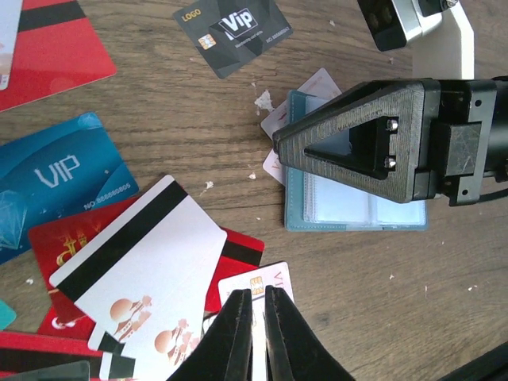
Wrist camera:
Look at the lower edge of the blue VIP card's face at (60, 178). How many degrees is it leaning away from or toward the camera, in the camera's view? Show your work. Normal (right, down, forward): (0.44, -0.12, -0.89)
Result: Toward by 9°
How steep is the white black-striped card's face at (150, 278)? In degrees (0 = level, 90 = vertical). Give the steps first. Normal (right, down, forward): (0.45, -0.11, -0.89)
Up: (0.44, -0.12, -0.89)
Result: 1°
